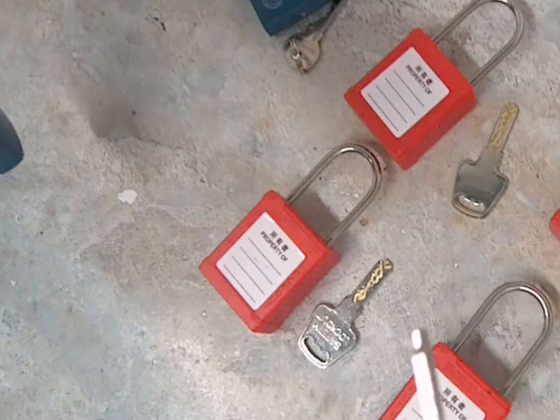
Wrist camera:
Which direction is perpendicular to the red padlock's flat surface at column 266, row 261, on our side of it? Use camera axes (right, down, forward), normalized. (-0.37, -0.22, -0.90)
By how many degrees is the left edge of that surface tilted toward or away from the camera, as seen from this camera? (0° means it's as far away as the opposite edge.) away by 23 degrees
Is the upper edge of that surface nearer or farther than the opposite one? farther
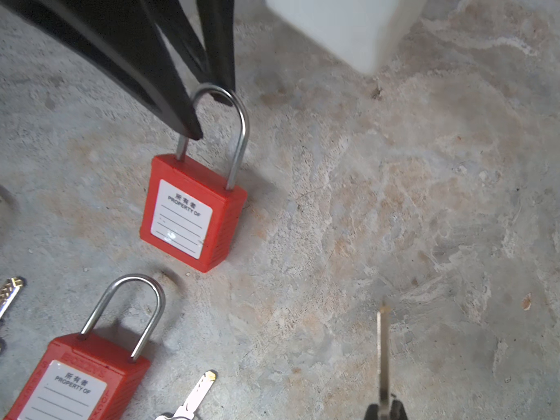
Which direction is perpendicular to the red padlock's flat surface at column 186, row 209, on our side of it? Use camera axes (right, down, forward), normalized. (-0.30, 0.32, -0.90)
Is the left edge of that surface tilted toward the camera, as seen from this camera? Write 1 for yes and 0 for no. 0
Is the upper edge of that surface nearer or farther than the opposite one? nearer
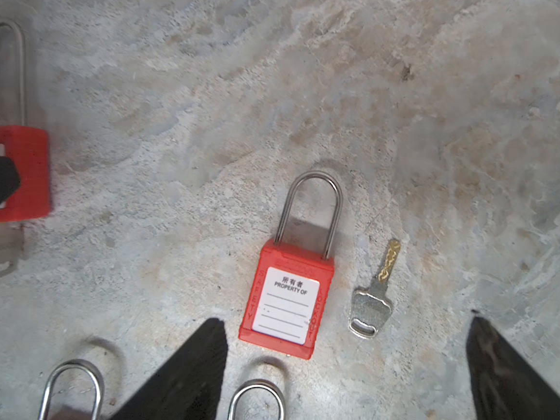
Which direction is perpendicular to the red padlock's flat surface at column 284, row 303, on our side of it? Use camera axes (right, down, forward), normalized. (-0.15, 0.14, -0.98)
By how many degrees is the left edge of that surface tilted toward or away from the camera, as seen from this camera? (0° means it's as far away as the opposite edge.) away by 8 degrees
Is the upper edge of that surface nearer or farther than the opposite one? nearer
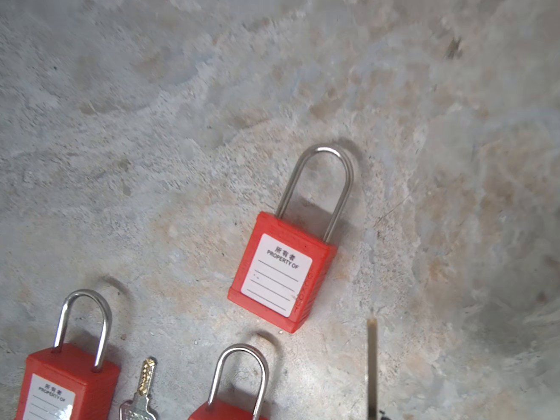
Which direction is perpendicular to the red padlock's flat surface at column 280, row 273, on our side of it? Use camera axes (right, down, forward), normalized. (-0.38, -0.07, -0.92)
